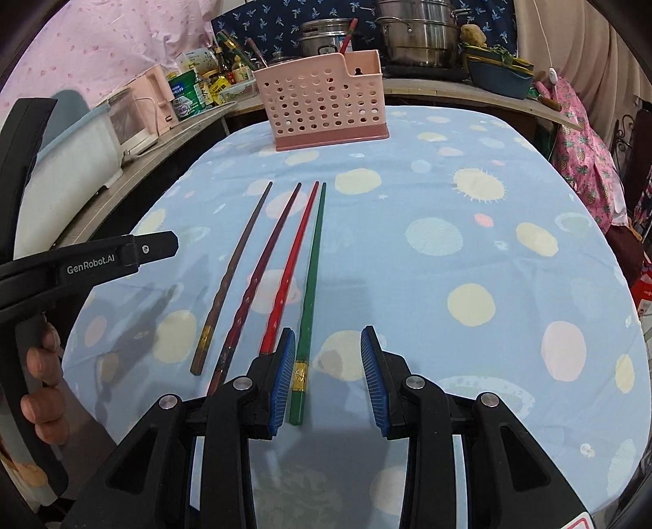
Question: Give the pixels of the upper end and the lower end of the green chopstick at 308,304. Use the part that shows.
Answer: 324,182 and 295,425

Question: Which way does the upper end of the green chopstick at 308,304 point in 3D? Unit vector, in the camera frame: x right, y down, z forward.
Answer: x=0.06, y=-0.75, z=0.66

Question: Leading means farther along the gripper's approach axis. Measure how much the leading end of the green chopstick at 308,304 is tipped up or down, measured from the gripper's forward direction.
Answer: up by 36 degrees

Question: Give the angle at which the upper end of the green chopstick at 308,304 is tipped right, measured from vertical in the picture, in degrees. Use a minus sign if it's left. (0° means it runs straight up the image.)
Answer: 7

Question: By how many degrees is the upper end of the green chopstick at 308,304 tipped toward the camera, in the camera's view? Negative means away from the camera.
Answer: -42

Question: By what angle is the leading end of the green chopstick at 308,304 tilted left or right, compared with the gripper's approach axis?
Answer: right by 4 degrees

